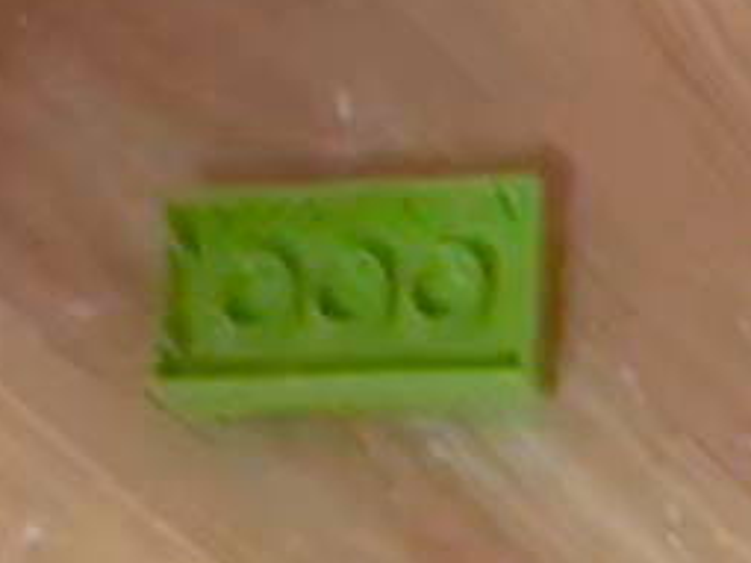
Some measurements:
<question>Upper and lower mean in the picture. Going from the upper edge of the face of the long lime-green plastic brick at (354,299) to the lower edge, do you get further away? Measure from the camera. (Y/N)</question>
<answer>N</answer>
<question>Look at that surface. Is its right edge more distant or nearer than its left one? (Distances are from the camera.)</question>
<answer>nearer</answer>
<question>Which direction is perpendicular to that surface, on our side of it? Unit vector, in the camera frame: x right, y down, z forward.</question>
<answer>[-0.31, -0.46, -0.83]</answer>
